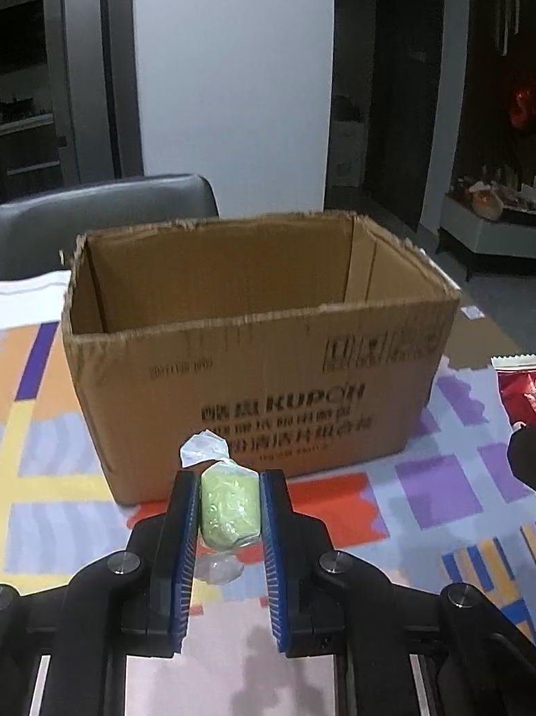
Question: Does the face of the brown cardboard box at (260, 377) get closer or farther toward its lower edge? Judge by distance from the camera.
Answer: farther

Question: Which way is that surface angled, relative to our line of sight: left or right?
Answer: right

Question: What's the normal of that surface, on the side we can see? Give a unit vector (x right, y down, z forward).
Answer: [0.27, 0.62, -0.74]

